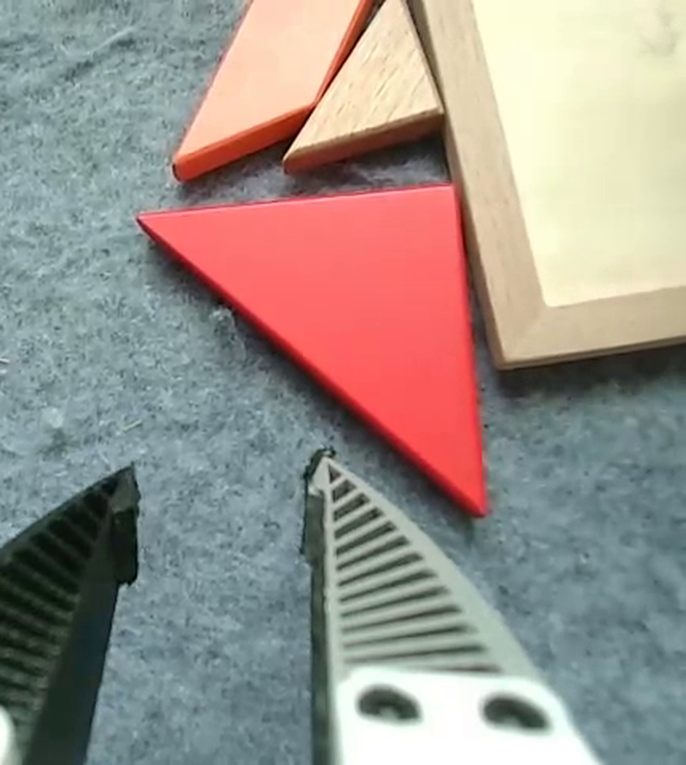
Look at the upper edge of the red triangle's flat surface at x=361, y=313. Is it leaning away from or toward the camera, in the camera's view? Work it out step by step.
Normal (right, down, forward): (0.01, -0.19, -0.98)
Result: Away.

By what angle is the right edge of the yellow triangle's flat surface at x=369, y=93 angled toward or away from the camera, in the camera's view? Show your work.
Normal (right, down, forward): (0.00, -0.21, -0.98)
Result: 1° away.

